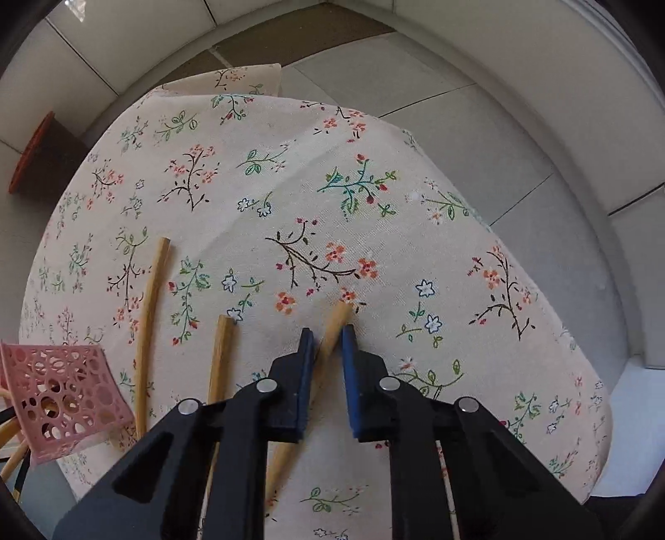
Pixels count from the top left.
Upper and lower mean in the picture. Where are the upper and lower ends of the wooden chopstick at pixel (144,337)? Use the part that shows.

(166,237) and (142,439)

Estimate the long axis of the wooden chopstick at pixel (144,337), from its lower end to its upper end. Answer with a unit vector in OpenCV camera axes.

[0.23, -0.96, 0.14]

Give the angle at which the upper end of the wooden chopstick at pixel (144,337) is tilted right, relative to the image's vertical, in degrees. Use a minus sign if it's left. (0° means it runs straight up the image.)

7

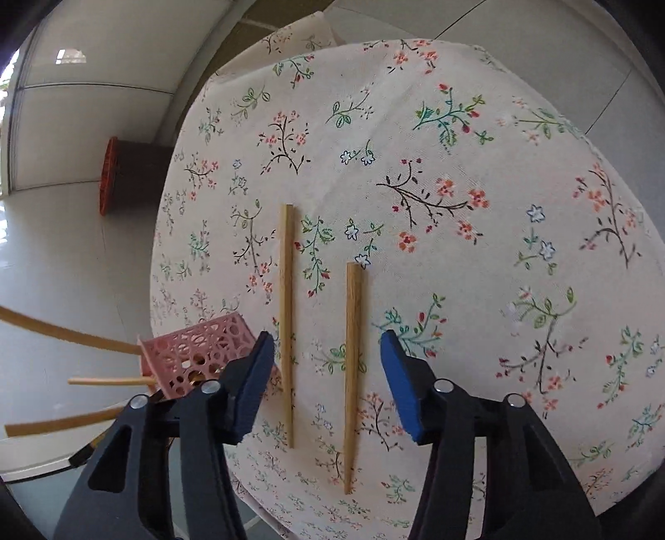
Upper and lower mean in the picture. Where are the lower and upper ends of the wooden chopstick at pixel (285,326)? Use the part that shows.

(290,448) and (287,204)

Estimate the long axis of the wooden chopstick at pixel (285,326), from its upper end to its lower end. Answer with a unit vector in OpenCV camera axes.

[-0.05, 0.98, 0.21]

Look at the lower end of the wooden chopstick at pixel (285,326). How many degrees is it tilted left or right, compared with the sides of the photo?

1 degree right

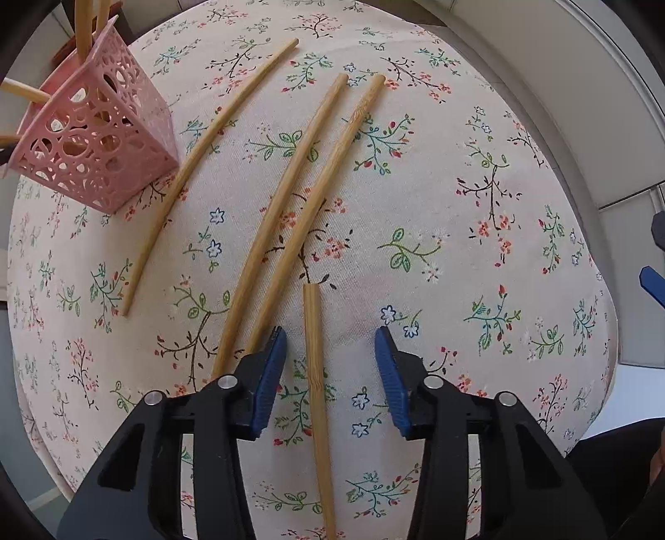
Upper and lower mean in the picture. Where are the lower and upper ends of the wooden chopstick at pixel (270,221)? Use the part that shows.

(216,379) and (344,73)

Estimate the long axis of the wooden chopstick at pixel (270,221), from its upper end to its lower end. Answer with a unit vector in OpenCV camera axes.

[-0.33, 0.94, -0.11]

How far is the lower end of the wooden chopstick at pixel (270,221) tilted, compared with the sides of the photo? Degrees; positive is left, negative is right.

23

